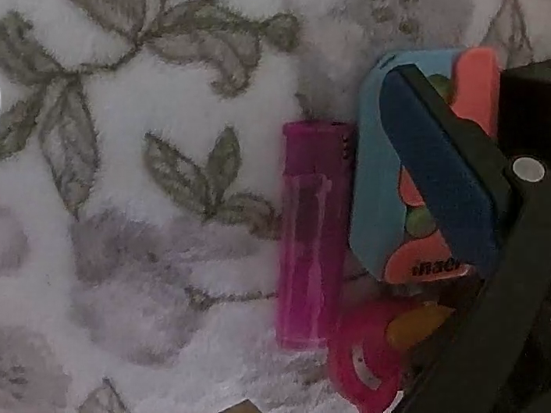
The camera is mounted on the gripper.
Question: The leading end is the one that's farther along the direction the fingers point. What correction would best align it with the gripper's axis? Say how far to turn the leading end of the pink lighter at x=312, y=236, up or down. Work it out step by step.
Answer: Ends: upper x=317, y=121; lower x=301, y=349
Axis, lower to upper (right, down, forward): (0.01, -0.93, -0.36)
Fingers: (-0.17, -0.74, 0.65)
Result: Turn it 63° down

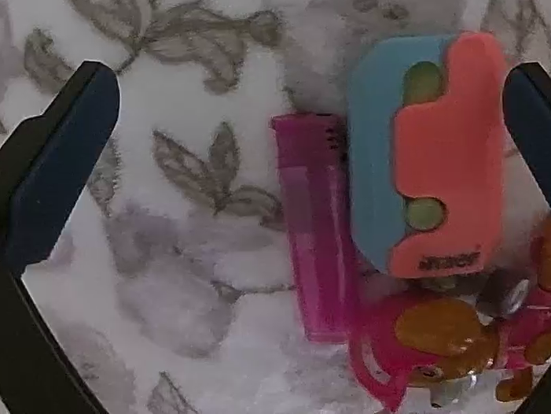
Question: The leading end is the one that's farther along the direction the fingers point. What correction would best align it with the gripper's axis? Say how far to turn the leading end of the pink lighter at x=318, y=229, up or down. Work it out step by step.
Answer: Ends: upper x=302, y=113; lower x=335, y=343
Axis, lower to upper (right, down, forward): (-0.13, -0.94, -0.33)
Fingers: (0.05, -0.74, 0.67)
Result: Turn it 62° down

